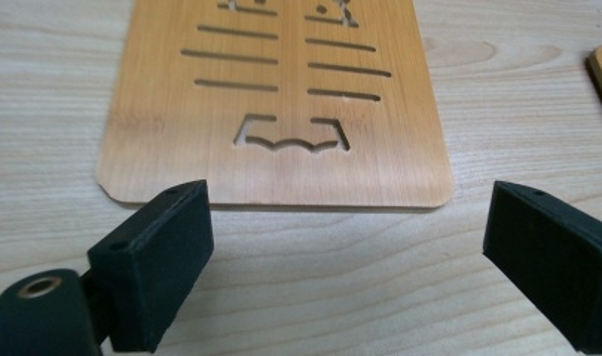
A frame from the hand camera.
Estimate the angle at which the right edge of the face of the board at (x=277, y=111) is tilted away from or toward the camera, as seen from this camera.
Away from the camera by 7°.
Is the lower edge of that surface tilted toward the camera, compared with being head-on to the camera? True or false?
True.
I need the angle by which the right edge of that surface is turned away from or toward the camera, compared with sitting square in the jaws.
Away from the camera by 11°.
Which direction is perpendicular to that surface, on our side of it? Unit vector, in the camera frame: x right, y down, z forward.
(0.16, -0.37, -0.91)
